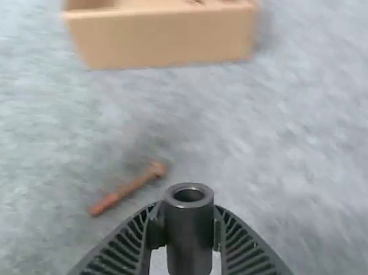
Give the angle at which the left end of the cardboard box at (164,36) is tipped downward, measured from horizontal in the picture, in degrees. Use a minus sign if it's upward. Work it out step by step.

Ends: left (67,40); right (256,31)
Result: 3

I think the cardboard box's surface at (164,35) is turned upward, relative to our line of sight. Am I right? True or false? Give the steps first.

Normal (right, down, forward): (-0.04, 0.83, -0.56)
Result: False

